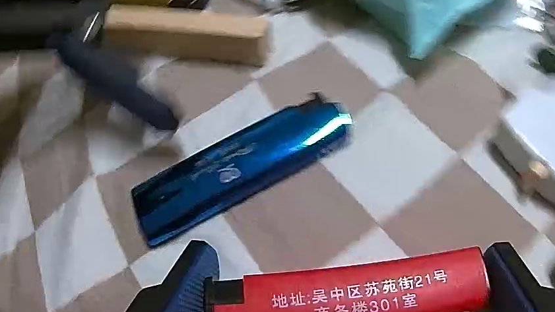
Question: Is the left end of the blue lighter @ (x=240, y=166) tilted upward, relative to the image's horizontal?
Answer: No

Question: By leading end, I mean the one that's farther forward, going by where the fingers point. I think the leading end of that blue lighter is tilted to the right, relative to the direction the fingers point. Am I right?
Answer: Yes

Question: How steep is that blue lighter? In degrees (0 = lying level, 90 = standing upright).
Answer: 0°

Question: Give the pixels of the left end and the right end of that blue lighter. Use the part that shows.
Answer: (x=134, y=222) and (x=348, y=111)

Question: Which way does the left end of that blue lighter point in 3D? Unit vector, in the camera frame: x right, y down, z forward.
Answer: (-0.88, 0.45, -0.11)

